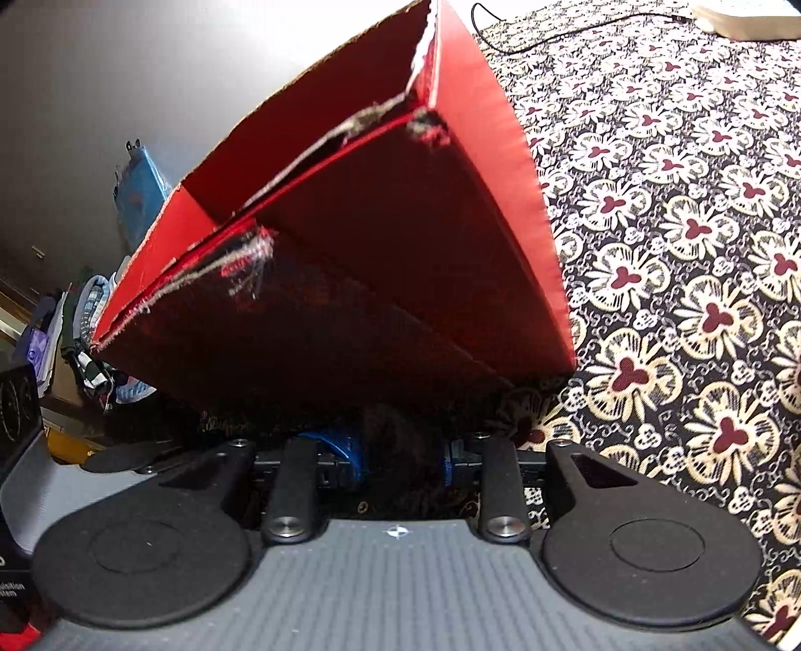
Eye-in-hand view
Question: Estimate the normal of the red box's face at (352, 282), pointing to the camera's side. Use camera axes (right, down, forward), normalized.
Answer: (-0.07, 0.85, -0.52)

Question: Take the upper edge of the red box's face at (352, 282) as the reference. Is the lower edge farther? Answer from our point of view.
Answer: Yes

